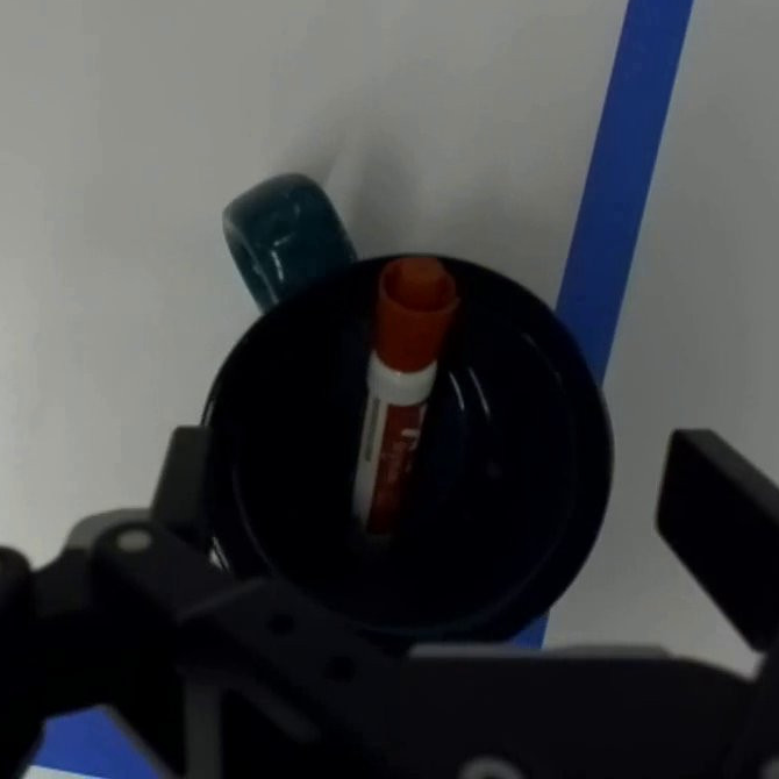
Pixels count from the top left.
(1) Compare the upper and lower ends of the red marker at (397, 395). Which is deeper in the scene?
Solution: the lower end
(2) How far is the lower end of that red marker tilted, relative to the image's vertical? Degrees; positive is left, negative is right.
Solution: 11
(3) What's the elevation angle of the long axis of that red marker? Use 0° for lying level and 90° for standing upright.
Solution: 43 deg
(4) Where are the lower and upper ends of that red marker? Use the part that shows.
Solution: (370, 534) and (424, 256)
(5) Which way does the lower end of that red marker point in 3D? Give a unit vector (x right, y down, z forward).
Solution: x=-0.13, y=0.70, z=0.71
